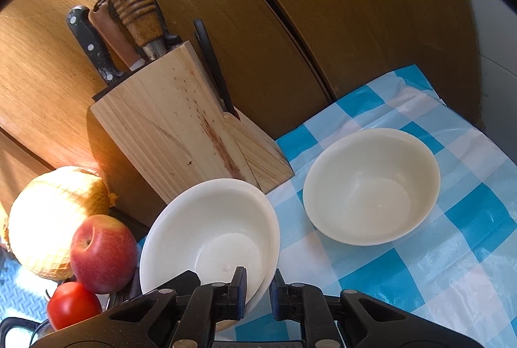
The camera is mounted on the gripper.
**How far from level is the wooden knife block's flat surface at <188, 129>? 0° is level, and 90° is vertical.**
89 degrees

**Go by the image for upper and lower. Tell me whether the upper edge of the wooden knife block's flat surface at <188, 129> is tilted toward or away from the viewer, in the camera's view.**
toward the viewer

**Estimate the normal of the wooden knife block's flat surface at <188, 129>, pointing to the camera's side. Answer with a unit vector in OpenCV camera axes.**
x=0.19, y=0.58, z=-0.79

